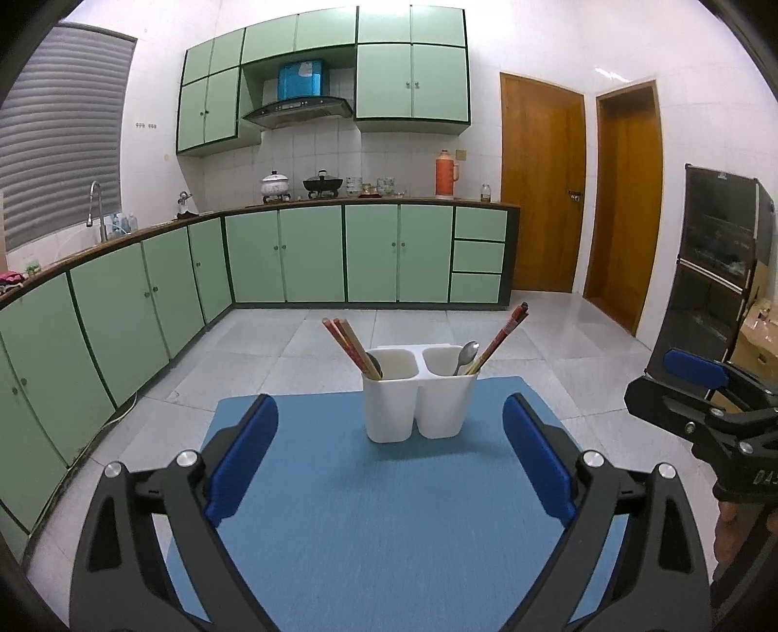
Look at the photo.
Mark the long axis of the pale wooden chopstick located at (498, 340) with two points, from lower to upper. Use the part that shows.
(467, 376) and (527, 304)
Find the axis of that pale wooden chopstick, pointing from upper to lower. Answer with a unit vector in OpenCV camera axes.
x=-0.37, y=0.72, z=0.59
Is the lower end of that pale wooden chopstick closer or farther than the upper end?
farther
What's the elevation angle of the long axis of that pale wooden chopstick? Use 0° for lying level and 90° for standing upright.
64°
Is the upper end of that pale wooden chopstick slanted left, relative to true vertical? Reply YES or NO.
NO
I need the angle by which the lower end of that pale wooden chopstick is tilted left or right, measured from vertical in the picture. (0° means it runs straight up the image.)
left by 40°
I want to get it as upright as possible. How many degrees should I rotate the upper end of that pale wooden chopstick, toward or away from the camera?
turn it away from the camera by 5°
